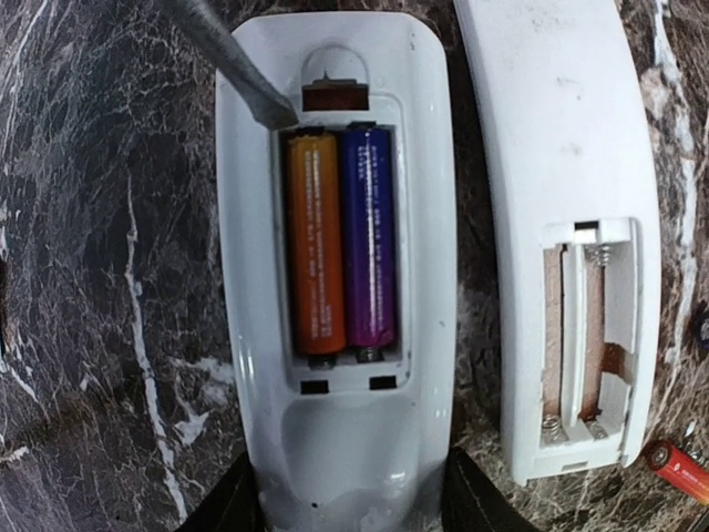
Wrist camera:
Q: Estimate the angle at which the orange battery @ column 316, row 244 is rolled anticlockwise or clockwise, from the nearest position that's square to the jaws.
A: anticlockwise by 1 deg
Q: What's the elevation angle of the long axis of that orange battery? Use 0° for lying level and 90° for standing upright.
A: 3 deg
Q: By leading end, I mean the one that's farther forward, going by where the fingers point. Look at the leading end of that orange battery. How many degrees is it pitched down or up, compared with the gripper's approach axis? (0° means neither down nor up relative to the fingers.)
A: up by 71 deg
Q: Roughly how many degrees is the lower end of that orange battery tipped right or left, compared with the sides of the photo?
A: right by 2 deg
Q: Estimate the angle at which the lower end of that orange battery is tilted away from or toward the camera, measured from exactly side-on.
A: away from the camera by 1 deg
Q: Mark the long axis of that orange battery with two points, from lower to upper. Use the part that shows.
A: column 321, row 354 and column 312, row 133
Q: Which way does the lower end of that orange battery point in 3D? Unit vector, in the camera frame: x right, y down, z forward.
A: x=0.04, y=1.00, z=0.08
